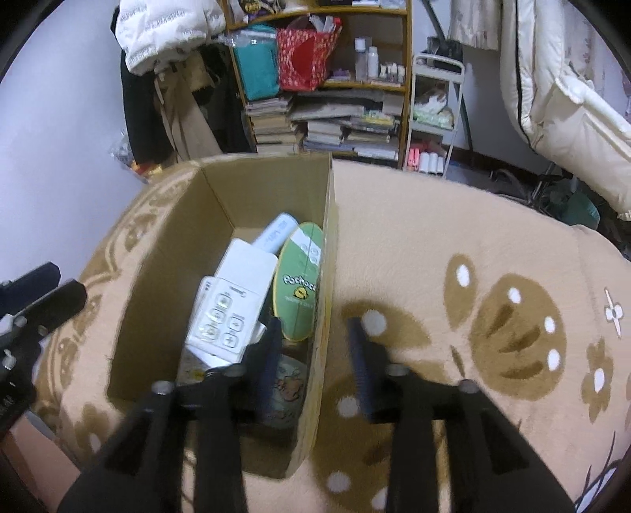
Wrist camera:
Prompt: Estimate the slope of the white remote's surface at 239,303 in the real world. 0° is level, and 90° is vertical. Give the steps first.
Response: Normal (right, down, forward): x=0.36, y=-0.46, z=-0.81
Up: x=-0.11, y=-0.59, z=-0.80
Result: 28 degrees

